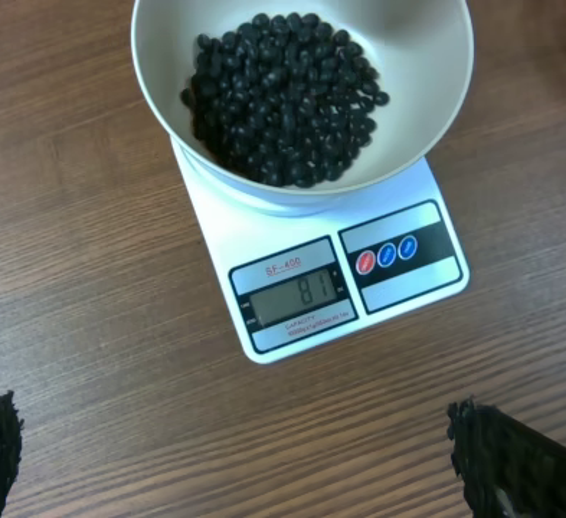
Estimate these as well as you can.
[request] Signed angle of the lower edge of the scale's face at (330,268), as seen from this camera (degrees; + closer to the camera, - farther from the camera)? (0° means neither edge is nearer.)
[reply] 3
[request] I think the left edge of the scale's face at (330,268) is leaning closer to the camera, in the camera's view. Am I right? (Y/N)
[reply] Y
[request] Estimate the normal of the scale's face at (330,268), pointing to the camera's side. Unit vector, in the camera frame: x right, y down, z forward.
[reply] (0.13, -0.07, -0.99)
